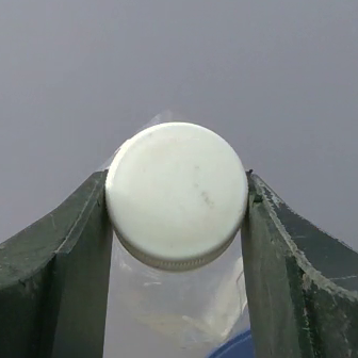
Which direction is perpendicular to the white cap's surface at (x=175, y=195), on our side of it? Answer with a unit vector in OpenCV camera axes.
(-0.01, -0.22, -0.97)
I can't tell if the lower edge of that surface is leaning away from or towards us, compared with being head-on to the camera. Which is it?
Towards us
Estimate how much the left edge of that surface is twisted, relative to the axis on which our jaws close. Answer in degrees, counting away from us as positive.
0
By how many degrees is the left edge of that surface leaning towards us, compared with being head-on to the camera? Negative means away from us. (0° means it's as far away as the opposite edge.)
-1
